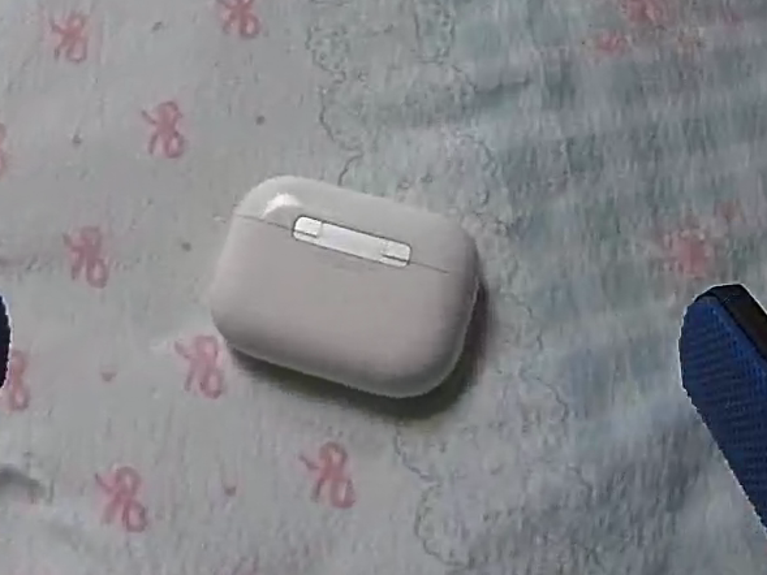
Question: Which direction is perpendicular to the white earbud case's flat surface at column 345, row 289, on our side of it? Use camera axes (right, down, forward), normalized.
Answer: [0.02, -0.17, -0.98]

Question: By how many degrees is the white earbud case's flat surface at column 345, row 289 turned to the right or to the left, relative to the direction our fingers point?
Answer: 3 deg left

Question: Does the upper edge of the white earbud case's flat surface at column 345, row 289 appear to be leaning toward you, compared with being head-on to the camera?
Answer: no

